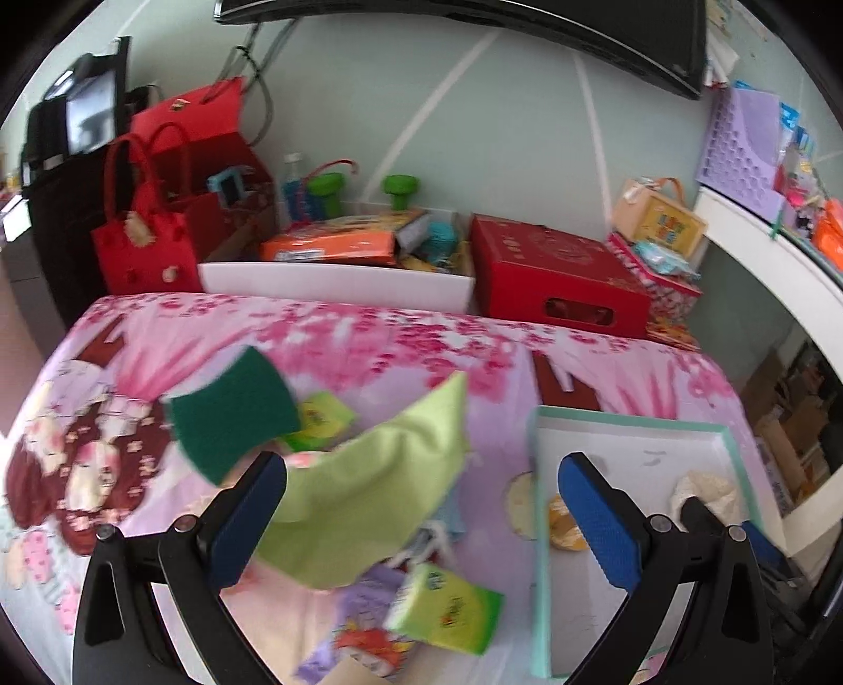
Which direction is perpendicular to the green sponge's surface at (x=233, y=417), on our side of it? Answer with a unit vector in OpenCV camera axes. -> (0.30, -0.29, -0.91)
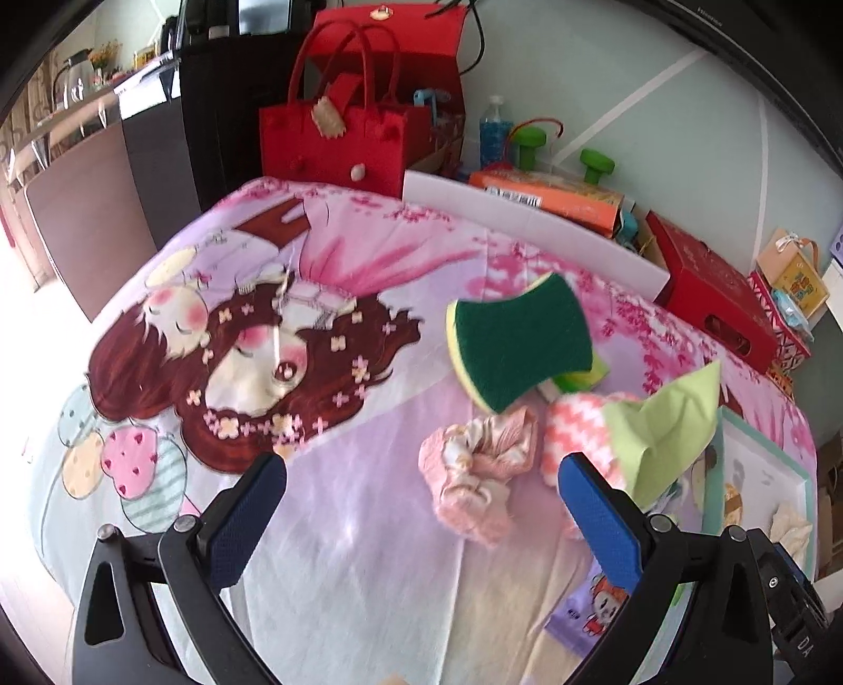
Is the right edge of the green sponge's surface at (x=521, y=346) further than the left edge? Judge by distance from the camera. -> Yes.
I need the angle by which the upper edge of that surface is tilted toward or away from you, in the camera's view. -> Away from me by 5 degrees.
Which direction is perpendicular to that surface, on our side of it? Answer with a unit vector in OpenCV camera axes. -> (0.10, -0.09, -0.99)
